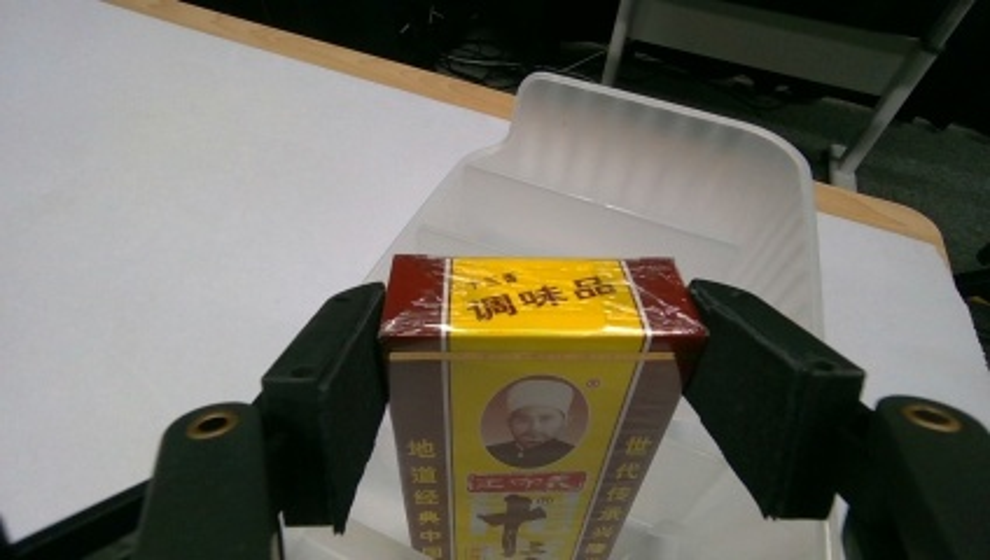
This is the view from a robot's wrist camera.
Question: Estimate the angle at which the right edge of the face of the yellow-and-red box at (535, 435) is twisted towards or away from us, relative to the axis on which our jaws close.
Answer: Away by 2 degrees.

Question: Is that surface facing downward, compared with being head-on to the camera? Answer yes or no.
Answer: Yes.

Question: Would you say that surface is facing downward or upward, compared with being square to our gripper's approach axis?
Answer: Down.

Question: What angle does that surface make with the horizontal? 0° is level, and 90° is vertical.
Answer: 74 degrees.

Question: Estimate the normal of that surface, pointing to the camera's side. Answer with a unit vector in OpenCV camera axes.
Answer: (0.04, 0.54, -0.84)

